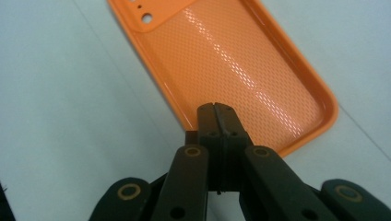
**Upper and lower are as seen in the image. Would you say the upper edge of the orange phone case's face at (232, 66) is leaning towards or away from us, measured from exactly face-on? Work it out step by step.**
Normal (right, down, forward): (-0.13, -0.13, -0.98)
Result: away from us

